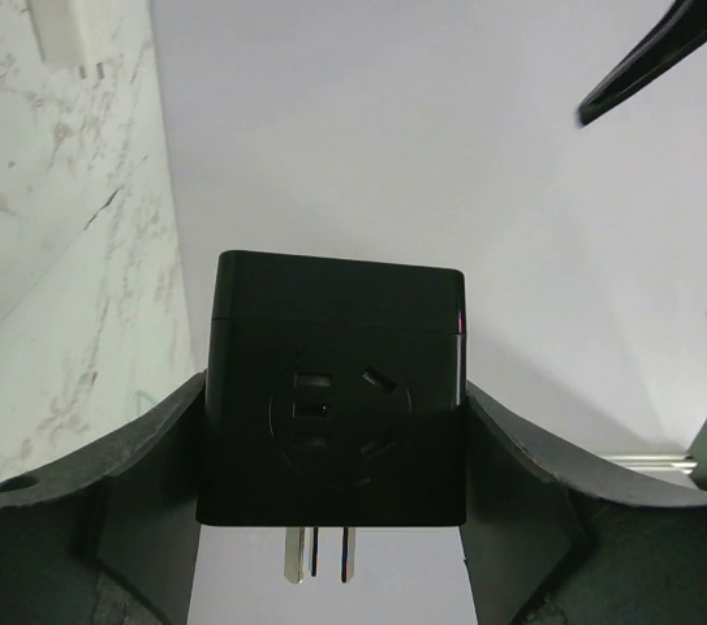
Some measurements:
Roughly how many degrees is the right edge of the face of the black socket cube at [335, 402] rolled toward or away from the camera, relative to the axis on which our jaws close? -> away by 6°
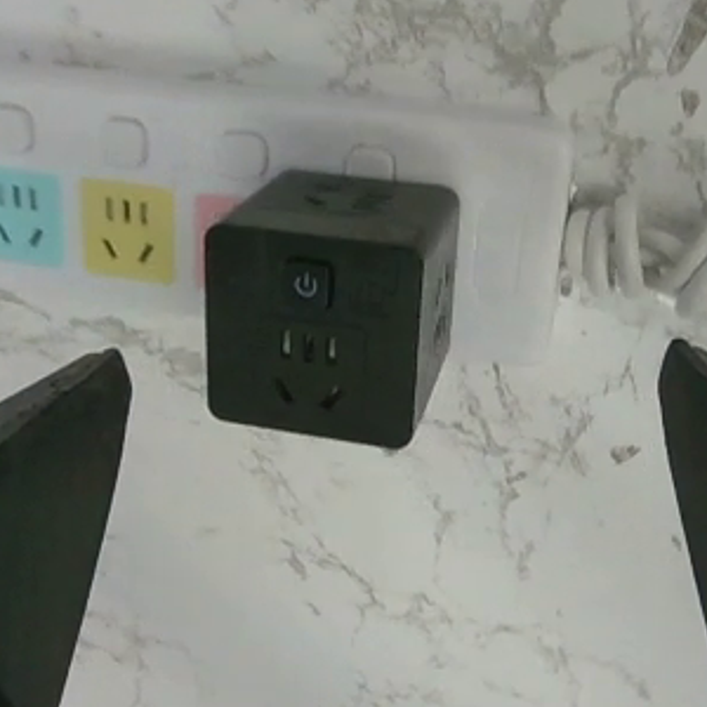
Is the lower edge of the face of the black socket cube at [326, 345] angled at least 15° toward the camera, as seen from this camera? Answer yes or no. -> no
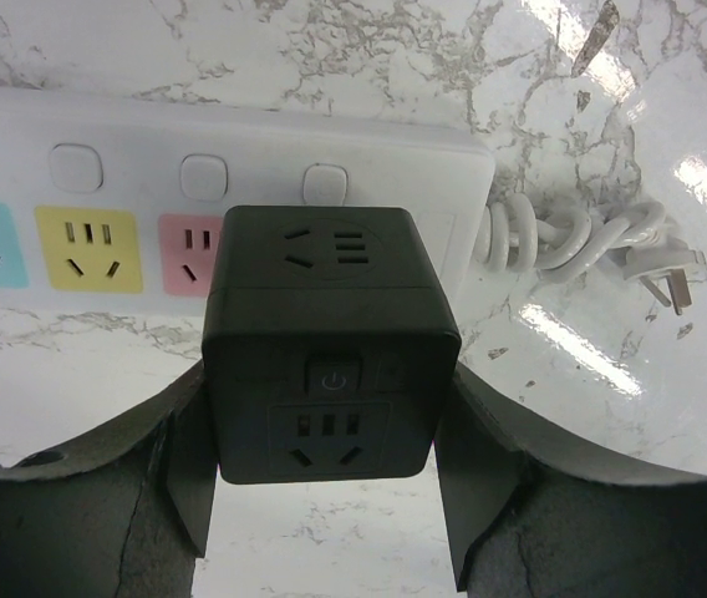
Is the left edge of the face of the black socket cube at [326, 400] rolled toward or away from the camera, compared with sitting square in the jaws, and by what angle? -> toward by 5°
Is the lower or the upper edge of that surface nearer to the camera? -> upper
